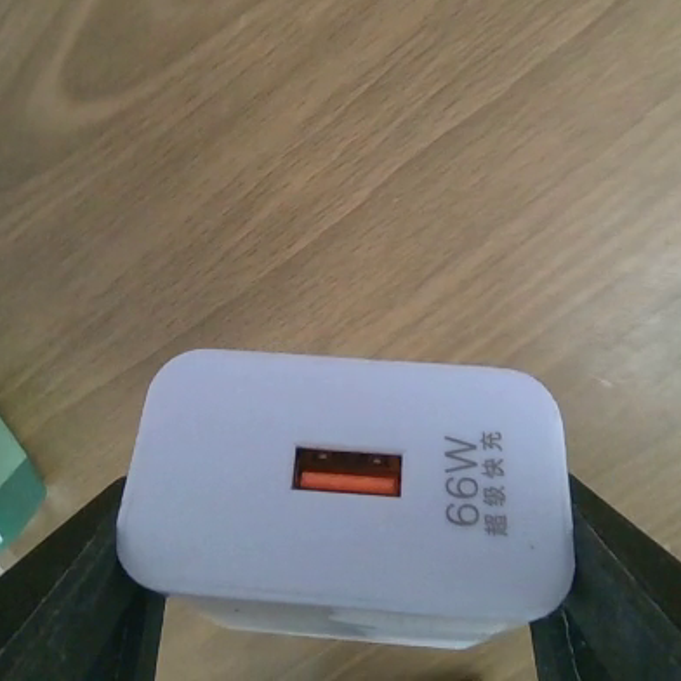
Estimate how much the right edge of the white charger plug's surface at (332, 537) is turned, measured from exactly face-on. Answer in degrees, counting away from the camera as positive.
-3

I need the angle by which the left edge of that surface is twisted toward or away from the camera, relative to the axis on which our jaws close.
away from the camera by 2 deg

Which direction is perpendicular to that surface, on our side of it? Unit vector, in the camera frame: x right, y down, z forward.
[-0.05, -0.39, -0.92]

